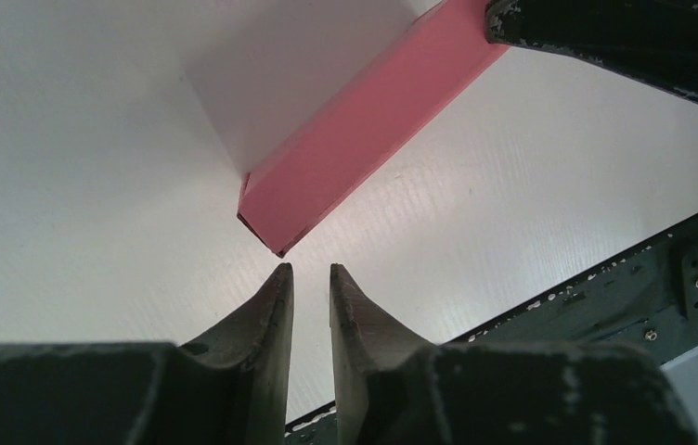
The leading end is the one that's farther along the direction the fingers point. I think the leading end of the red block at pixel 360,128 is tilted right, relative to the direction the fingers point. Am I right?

Yes

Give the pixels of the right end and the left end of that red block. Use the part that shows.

489,4 and 252,231

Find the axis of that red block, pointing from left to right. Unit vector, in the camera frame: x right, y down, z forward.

x=0.73, y=-0.69, z=0.01

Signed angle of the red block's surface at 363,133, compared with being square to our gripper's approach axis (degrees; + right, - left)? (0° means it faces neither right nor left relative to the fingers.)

2

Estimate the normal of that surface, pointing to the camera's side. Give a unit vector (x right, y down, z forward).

x=0.10, y=0.10, z=-0.99

